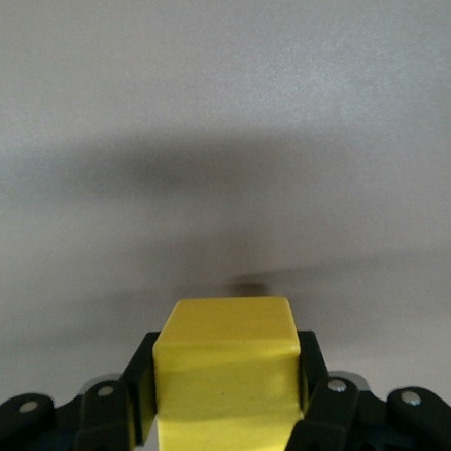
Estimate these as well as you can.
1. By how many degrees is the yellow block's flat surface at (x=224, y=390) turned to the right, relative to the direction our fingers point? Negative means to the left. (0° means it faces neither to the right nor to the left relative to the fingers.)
-1
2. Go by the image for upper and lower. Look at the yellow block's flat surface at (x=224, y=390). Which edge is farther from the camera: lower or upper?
Lower
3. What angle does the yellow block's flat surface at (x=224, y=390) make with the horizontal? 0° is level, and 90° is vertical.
6°
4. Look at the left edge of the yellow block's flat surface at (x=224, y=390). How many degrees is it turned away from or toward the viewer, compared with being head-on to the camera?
Away by 5°
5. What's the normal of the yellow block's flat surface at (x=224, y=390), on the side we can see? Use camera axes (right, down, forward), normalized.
[-0.08, 0.13, -0.99]
